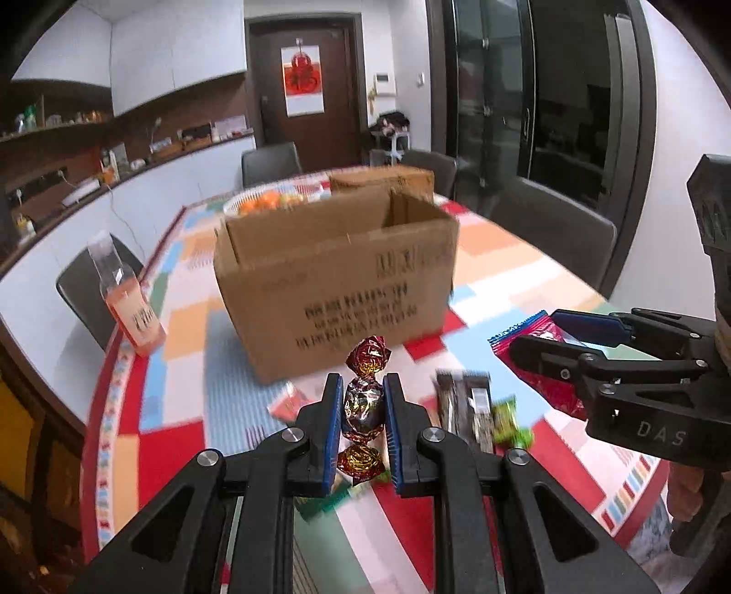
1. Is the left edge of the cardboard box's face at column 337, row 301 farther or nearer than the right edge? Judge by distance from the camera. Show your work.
Normal (right, down, forward): (0.35, 0.55, -0.76)
Result: nearer
